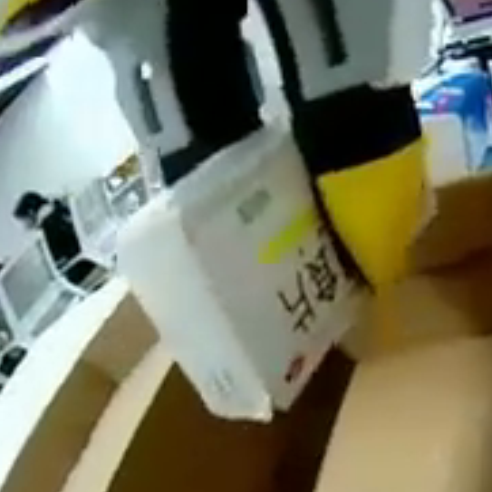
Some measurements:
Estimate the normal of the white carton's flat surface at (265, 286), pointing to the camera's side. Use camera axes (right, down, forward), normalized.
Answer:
(0.66, -0.19, -0.73)
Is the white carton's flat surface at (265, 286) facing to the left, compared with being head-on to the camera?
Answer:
no
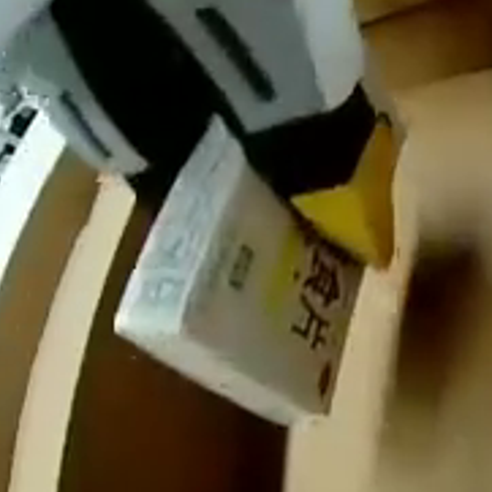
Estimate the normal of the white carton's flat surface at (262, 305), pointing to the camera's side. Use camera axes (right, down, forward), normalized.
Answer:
(0.70, -0.08, -0.71)
